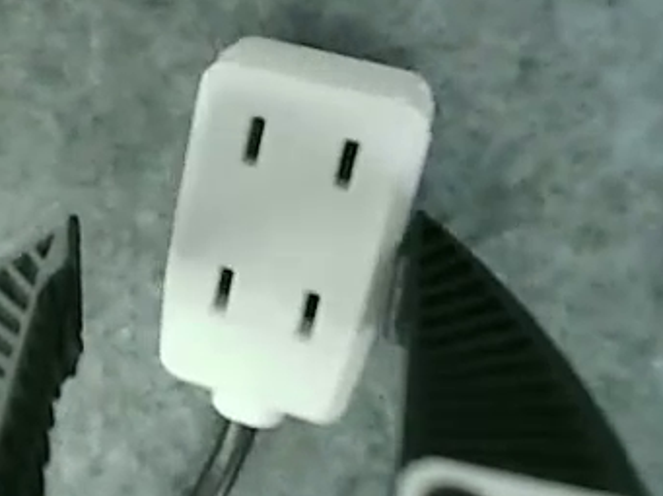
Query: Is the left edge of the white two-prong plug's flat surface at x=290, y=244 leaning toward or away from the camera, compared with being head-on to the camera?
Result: Away
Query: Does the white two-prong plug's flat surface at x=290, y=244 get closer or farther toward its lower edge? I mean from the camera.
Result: Farther
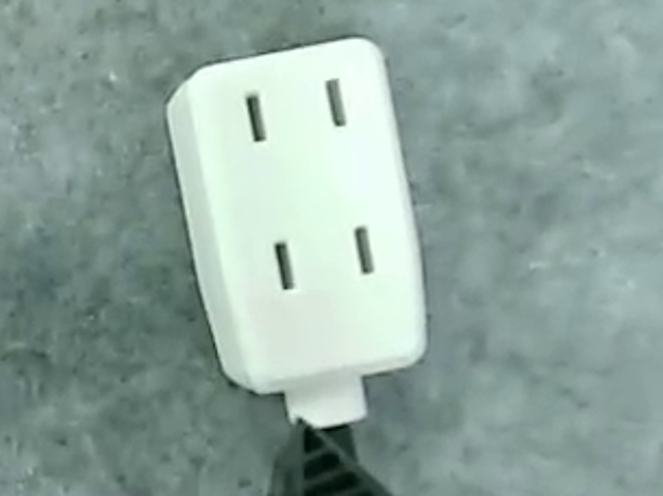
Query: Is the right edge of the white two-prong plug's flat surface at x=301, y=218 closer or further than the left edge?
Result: Further
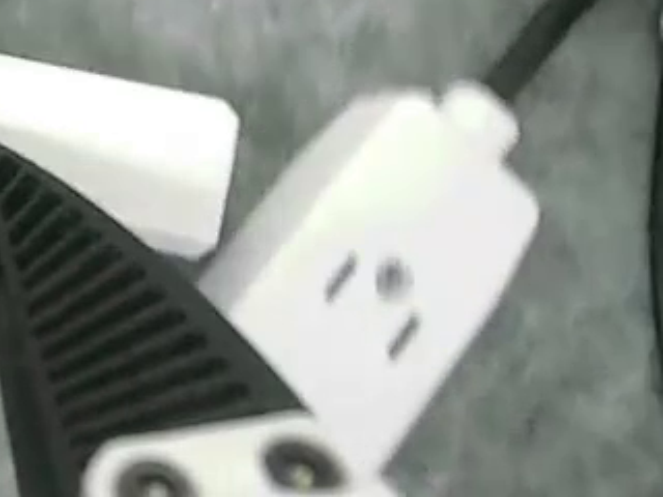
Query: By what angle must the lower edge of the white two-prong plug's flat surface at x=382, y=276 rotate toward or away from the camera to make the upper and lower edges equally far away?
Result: Turn it toward the camera by 8°
